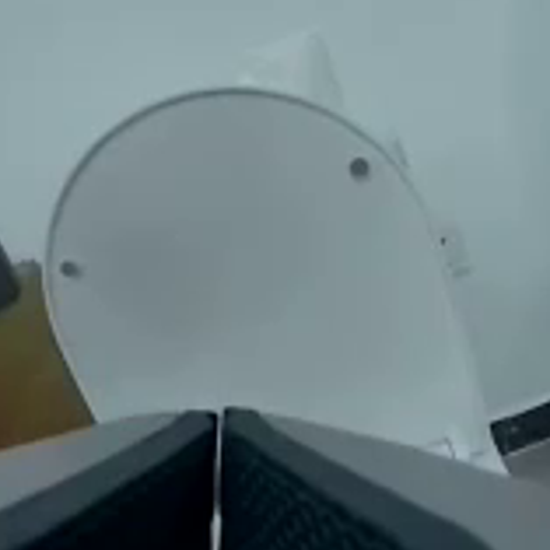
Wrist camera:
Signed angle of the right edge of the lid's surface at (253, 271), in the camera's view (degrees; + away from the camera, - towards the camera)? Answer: -7
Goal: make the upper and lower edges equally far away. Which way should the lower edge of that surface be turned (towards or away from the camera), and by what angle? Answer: turn it towards the camera by 23 degrees
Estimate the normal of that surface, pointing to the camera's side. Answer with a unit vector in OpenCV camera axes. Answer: (-0.07, 0.40, -0.92)
